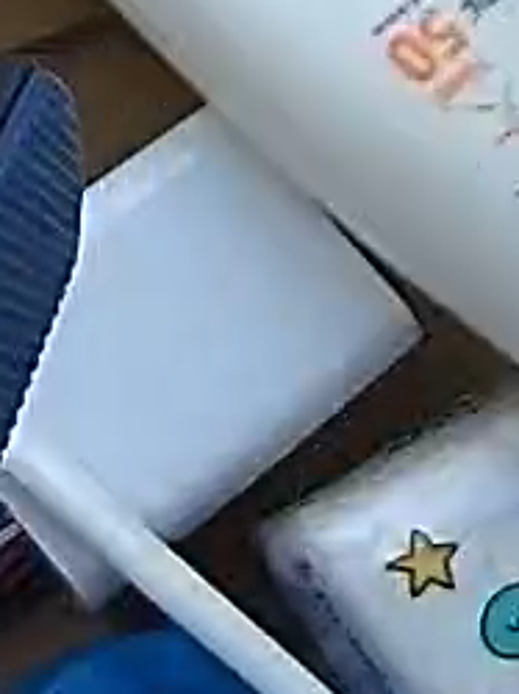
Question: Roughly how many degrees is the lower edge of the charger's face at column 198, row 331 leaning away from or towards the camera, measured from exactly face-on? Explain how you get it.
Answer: Normal (right, down, forward): x=0.18, y=-0.18, z=-0.97
Result: 11 degrees towards

